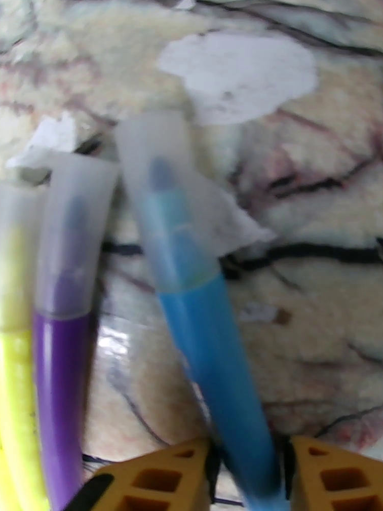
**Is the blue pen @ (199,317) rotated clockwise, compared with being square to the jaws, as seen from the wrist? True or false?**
False

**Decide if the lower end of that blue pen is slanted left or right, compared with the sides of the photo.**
Right

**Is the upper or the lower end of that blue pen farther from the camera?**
Lower

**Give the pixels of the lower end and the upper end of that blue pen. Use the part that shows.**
(276,508) and (140,115)

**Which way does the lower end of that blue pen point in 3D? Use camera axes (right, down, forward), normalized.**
[0.29, 0.95, 0.12]

